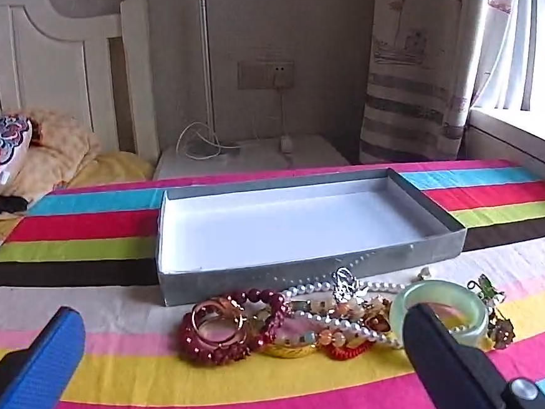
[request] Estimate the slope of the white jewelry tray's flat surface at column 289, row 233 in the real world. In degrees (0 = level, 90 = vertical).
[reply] 1°
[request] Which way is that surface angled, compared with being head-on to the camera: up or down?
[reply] up
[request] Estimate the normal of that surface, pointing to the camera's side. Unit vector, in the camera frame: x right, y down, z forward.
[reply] x=-0.01, y=-0.89, z=-0.46
